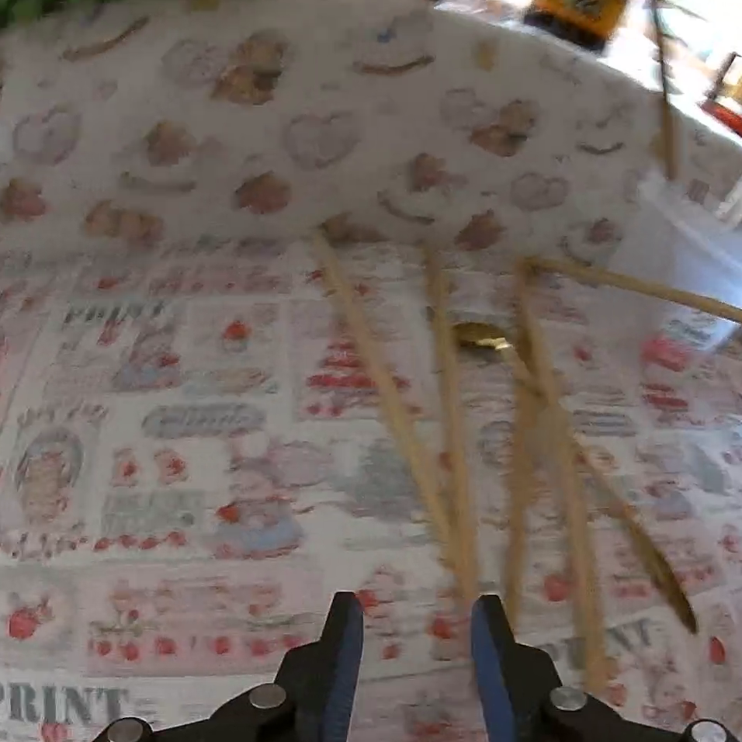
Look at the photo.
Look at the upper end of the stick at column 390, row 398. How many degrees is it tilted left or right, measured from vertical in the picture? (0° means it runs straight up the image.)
24 degrees left
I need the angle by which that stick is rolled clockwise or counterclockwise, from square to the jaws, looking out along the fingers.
27 degrees counterclockwise
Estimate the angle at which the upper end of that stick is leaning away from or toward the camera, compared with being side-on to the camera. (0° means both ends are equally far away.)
43 degrees away from the camera
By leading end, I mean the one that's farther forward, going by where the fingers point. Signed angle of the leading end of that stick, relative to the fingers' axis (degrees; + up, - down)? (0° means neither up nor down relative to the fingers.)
47
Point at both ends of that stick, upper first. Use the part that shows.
column 316, row 230 and column 463, row 567
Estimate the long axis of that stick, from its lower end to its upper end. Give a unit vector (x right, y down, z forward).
[-0.30, -0.70, 0.65]
